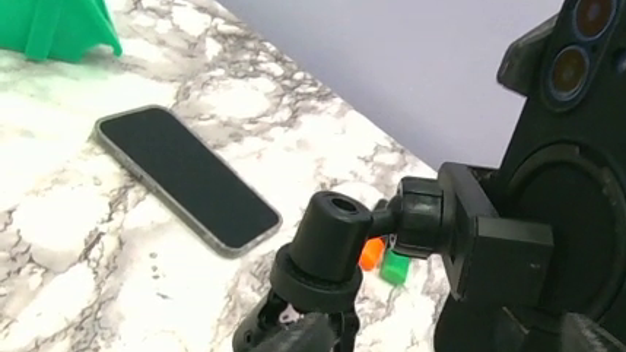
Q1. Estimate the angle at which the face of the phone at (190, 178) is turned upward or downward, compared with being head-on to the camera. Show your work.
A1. Normal (right, down, forward): (0.46, -0.66, -0.59)
Result: Up by 45°

